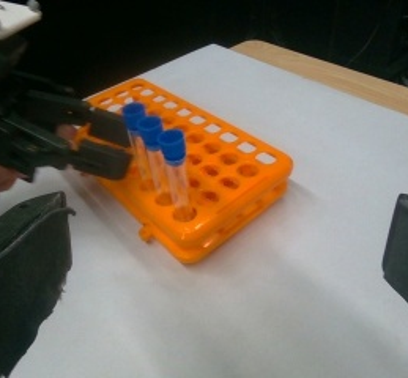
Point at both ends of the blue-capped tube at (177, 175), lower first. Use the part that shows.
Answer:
(184, 221) and (170, 129)
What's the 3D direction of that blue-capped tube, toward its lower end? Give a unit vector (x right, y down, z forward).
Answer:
[0.05, 0.68, 0.73]
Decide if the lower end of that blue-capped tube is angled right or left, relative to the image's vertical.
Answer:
right
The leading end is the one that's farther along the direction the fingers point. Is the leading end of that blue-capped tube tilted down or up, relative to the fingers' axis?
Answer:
down
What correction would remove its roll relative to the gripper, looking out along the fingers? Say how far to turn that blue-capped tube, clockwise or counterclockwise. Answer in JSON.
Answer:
{"turn": "clockwise", "degrees": 6}
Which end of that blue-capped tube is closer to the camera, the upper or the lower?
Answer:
upper
